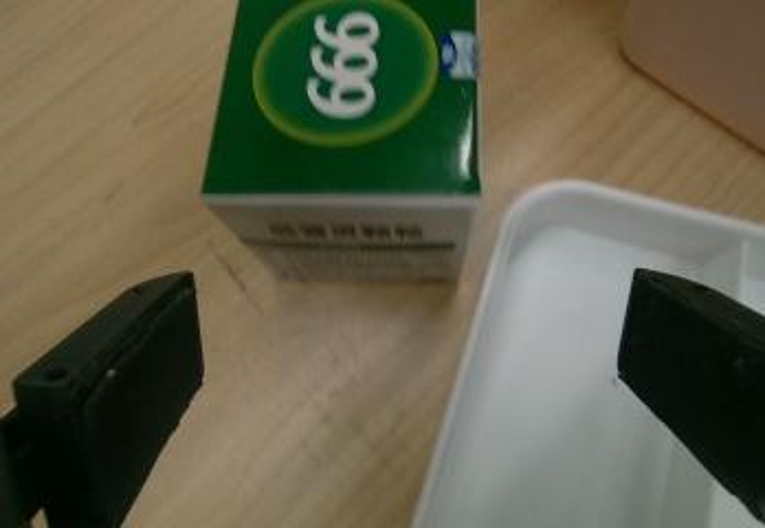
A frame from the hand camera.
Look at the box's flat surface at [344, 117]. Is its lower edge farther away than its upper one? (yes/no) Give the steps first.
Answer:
Normal (right, down, forward): [-0.06, -0.30, -0.95]
Result: no
